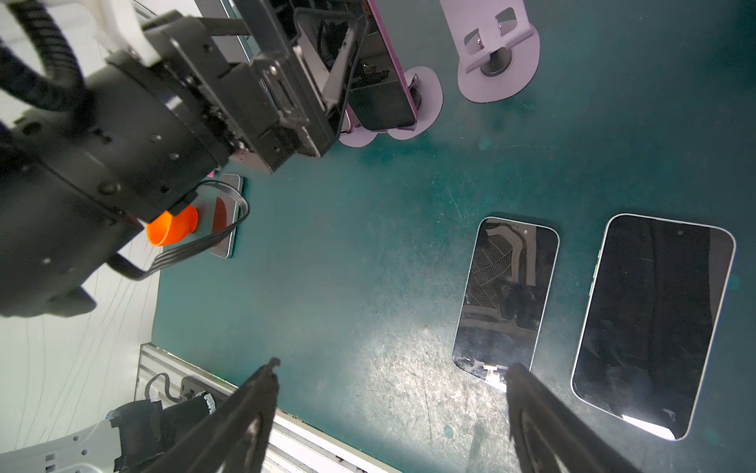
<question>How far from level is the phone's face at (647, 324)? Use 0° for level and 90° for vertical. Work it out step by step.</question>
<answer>Normal (right, down, forward): [-0.55, -0.08, -0.83]
Up: [-0.54, -0.08, -0.84]
Result: 1°</answer>
